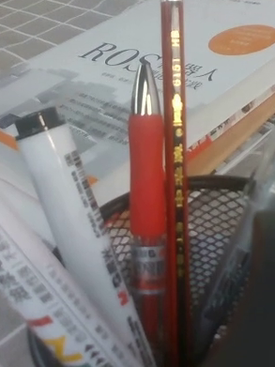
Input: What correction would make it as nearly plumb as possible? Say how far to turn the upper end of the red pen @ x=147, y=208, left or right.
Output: turn it 14° left
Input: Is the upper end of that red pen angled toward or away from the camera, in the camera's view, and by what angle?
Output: 9° toward
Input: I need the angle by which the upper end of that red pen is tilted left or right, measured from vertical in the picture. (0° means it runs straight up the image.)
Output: 2° left
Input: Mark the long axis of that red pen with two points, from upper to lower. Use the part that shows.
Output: x=143, y=60 and x=152, y=365
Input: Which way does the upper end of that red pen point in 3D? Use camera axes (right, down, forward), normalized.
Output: [-0.03, -0.99, -0.10]
